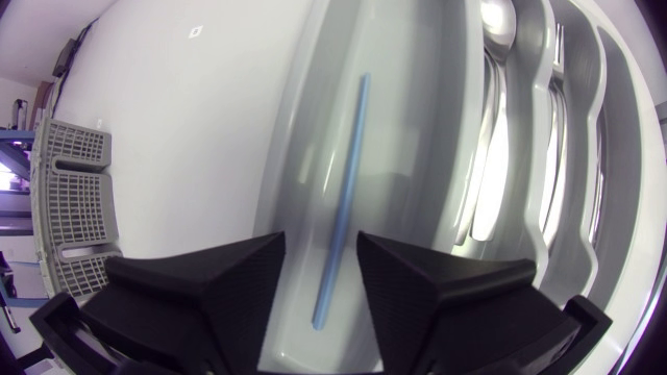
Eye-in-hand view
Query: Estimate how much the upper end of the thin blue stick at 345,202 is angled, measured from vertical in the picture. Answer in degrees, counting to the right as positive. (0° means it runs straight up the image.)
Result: 11
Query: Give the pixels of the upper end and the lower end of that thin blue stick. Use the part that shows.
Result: 367,73 and 317,329
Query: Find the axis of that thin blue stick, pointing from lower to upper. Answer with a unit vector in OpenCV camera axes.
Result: (0.19, -0.98, -0.01)
